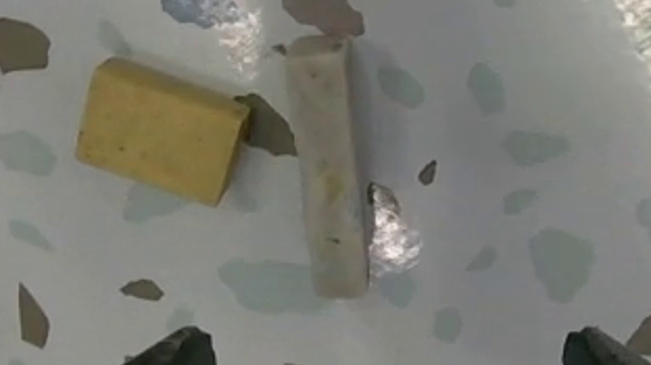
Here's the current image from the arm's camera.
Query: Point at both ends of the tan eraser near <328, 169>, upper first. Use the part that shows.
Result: <315, 35> and <341, 299>
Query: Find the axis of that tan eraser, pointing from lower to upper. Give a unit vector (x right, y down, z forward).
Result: [-0.09, -0.93, -0.37]
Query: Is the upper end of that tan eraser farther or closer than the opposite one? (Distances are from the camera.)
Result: Closer.
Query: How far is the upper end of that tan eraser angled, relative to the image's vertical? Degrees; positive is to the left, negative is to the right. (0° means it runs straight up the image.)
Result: 6
